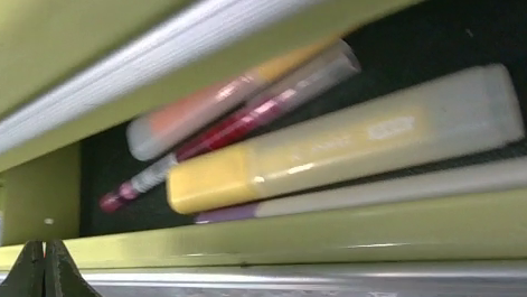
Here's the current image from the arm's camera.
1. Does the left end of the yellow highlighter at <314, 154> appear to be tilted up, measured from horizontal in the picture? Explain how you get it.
Ends: left <167, 195>; right <517, 99>
Result: no
